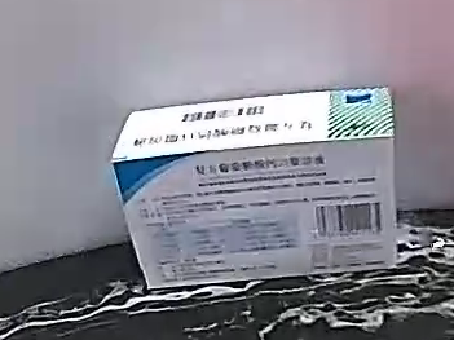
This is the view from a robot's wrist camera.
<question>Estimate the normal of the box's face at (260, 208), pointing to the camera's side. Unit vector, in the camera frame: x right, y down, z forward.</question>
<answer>x=-0.11, y=0.54, z=-0.84</answer>
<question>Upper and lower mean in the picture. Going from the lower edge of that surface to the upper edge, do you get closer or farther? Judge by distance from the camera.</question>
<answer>closer</answer>
